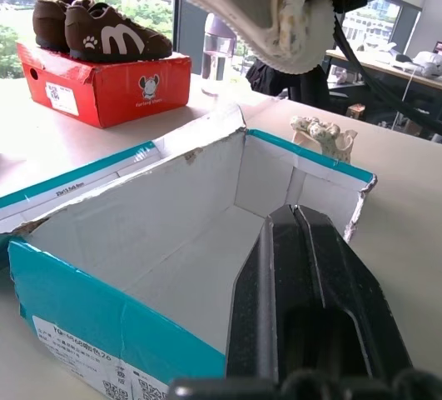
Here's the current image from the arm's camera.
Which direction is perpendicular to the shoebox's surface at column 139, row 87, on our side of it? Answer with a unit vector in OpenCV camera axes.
[0.82, 0.32, -0.46]
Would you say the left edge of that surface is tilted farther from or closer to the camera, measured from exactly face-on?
closer
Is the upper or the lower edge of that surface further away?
lower
